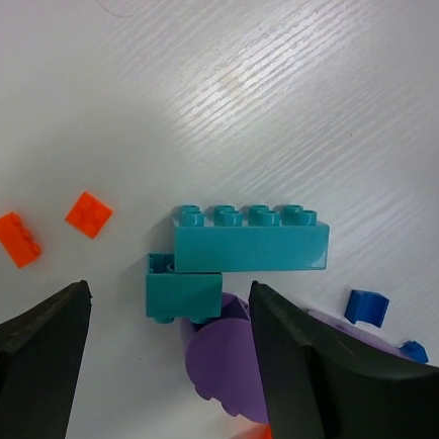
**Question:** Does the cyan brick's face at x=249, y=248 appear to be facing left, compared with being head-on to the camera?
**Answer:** no

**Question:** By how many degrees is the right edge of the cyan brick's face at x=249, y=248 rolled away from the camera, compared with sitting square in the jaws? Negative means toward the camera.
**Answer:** 4

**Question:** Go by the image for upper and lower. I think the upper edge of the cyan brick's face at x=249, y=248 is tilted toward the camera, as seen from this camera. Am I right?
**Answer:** yes

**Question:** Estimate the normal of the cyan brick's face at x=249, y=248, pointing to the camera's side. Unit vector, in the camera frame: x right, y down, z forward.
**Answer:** x=0.15, y=0.17, z=-0.97

